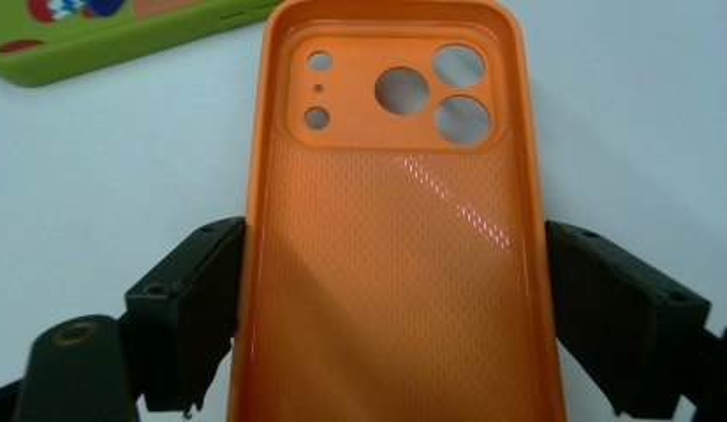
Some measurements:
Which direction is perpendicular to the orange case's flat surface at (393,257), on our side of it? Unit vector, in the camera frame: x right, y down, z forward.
[0.01, -0.30, -0.95]

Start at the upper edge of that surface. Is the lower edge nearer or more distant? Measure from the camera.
nearer

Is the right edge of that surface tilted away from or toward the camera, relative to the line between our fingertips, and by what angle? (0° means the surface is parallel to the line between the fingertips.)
toward by 1 degree

